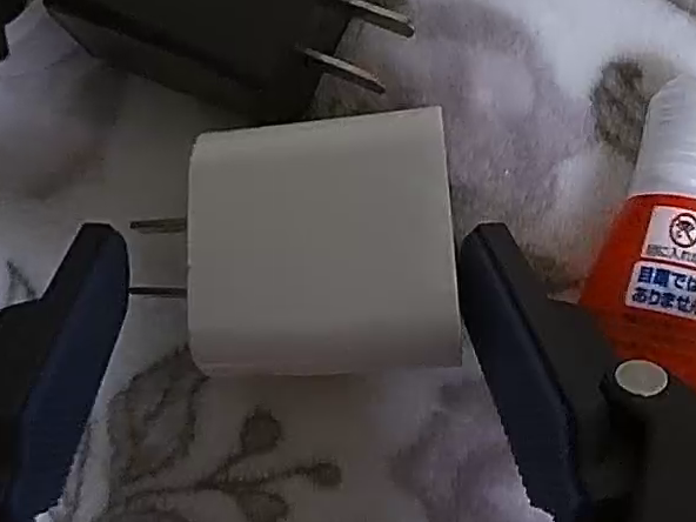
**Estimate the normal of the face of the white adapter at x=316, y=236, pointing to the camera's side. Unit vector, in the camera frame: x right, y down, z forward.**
[-0.13, -0.12, -0.98]

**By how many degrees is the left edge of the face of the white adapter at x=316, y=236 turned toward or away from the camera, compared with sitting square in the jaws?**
Away by 12 deg.

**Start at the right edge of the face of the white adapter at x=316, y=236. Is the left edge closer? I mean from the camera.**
No.

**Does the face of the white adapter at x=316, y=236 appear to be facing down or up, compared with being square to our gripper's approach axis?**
Up.

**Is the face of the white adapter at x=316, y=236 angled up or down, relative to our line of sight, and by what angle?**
Up by 9 deg.

